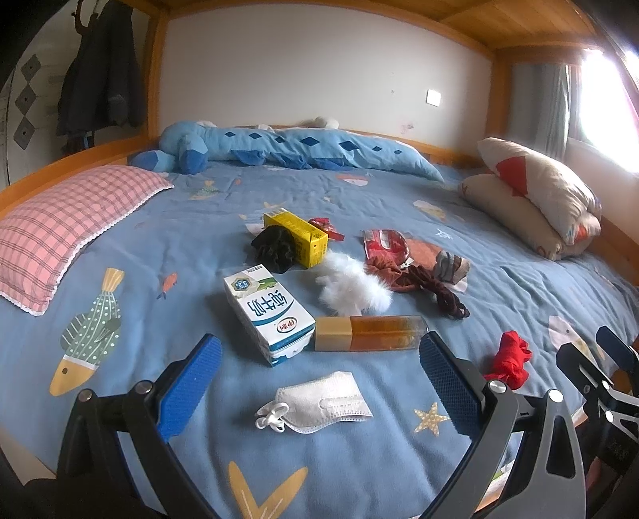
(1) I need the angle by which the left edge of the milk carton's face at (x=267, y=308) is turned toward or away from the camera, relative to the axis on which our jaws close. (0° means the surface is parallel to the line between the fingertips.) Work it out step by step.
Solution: Normal (right, down, forward): [0.05, -0.84, -0.55]
Line between the fingertips: [1.00, 0.01, 0.01]
Result: 3° toward the camera
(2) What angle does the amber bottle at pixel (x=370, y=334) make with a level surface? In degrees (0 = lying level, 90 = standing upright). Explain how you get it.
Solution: Ends: left (x=313, y=334); right (x=427, y=332)
Axis, right to left (right, down, forward): [-0.99, -0.05, -0.09]
Up: [0.10, -0.85, -0.52]
Result: 0°
